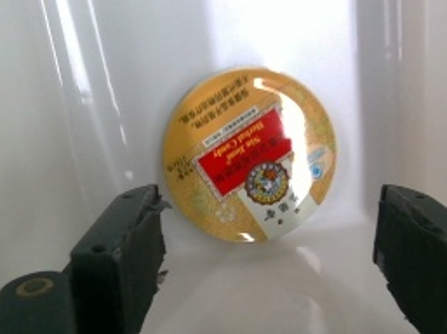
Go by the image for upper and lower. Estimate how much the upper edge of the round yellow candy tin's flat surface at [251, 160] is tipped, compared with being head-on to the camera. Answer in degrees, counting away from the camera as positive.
-9

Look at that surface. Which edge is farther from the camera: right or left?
Right

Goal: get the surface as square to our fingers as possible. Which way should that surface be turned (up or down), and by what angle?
Turn it down by 4 degrees

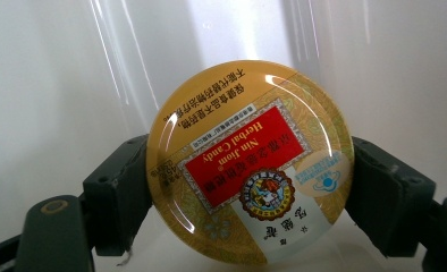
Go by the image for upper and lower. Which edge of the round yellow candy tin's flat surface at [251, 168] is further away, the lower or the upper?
Lower

